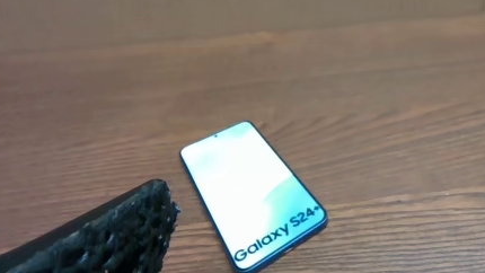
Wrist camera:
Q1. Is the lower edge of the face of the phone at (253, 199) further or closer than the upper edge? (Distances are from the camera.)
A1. Closer

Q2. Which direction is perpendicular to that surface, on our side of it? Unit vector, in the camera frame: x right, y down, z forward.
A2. [-0.23, -0.76, -0.61]

